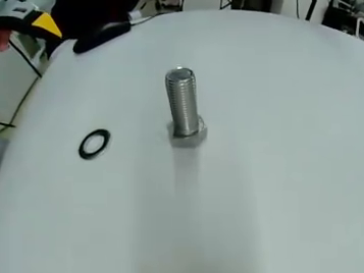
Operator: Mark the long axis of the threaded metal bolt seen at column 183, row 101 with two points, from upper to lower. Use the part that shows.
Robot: column 177, row 67 and column 188, row 136
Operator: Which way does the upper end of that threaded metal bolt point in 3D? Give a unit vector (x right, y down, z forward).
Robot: x=-0.14, y=-0.66, z=-0.74
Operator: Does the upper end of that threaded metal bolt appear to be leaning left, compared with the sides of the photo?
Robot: Yes
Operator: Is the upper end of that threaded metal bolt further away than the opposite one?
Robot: No
